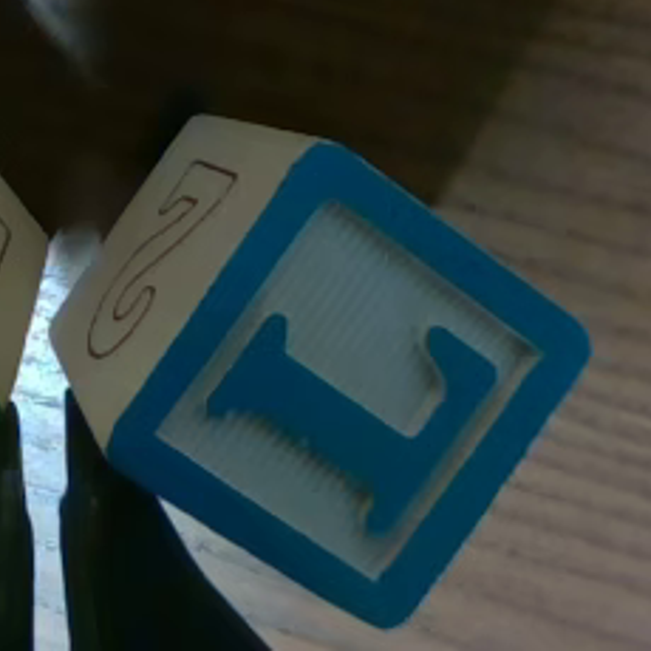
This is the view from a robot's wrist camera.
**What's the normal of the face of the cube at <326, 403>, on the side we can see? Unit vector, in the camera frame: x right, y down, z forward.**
x=0.42, y=0.25, z=-0.87

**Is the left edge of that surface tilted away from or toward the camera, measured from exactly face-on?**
toward

